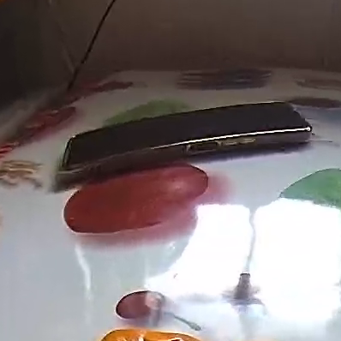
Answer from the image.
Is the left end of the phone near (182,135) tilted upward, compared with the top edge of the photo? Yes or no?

No

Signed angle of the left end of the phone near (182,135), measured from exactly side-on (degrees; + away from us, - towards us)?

-4

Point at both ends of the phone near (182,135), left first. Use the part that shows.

(54,164) and (312,122)

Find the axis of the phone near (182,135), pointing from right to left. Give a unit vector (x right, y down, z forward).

(-0.99, 0.13, -0.04)

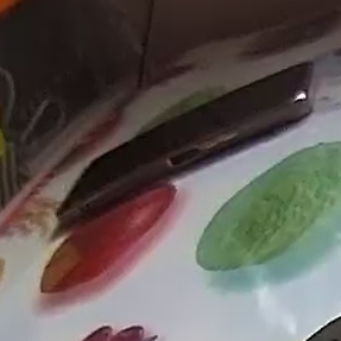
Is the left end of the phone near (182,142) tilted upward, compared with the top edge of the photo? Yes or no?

No

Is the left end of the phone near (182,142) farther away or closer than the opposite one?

Farther away

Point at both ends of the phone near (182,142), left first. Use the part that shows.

(52,213) and (318,82)

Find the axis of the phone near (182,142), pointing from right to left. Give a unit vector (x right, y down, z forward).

(-0.87, 0.38, 0.32)

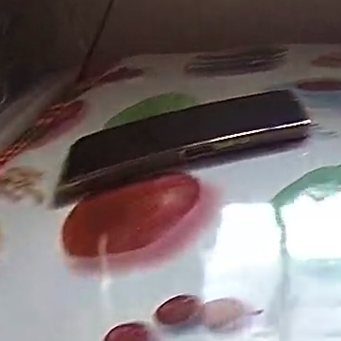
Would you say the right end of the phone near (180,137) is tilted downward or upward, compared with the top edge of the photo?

Upward

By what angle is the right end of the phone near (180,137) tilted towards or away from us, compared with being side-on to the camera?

0 deg

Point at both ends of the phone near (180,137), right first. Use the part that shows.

(311,111) and (53,178)

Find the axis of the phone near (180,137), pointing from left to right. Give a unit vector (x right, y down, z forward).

(0.98, -0.20, -0.02)

